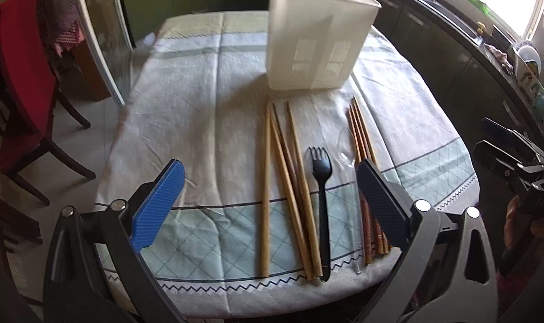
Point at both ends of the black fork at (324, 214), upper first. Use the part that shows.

(319, 146) and (324, 282)

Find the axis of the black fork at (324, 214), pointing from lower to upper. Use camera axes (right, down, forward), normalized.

[0.04, -0.90, 0.42]

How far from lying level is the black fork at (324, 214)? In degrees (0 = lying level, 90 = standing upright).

1°

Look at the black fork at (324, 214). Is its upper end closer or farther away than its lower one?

farther away

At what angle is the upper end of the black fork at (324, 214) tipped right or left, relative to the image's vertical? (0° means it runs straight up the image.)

2° left

